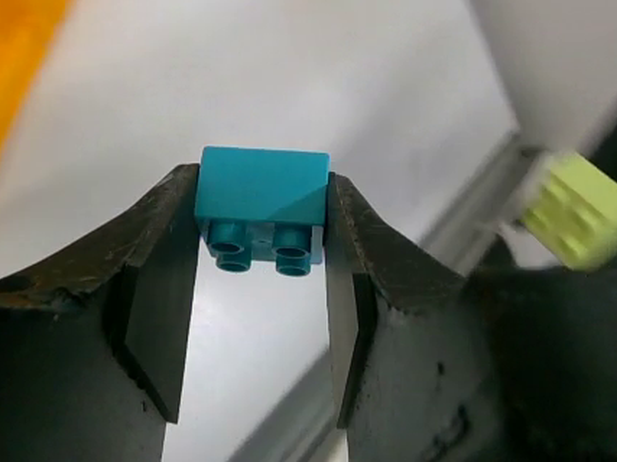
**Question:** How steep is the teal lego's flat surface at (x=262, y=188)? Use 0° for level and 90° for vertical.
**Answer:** 45 degrees

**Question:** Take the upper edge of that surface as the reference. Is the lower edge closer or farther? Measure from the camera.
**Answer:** closer

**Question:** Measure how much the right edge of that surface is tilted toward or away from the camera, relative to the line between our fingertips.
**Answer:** 2 degrees toward the camera

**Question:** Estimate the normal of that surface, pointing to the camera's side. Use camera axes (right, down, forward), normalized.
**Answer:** x=0.01, y=-0.31, z=-0.95

